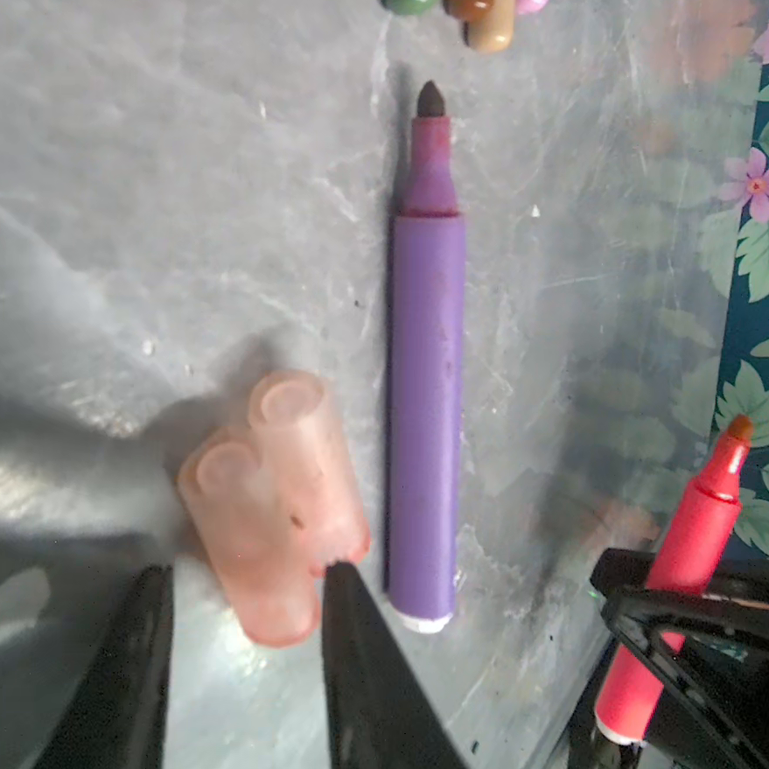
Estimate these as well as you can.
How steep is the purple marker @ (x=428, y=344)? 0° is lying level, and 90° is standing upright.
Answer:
1 degree
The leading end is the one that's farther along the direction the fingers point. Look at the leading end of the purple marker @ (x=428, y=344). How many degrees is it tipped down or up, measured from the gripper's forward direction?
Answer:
up by 75 degrees
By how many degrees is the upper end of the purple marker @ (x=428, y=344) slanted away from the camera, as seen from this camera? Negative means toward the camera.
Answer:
-22
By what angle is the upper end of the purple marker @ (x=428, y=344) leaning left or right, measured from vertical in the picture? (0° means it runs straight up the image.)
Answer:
right by 1 degree
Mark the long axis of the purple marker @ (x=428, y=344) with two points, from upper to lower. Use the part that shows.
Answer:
(x=432, y=82) and (x=421, y=632)
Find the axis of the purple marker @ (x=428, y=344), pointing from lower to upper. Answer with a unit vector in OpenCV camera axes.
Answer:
(0.02, -0.93, -0.37)
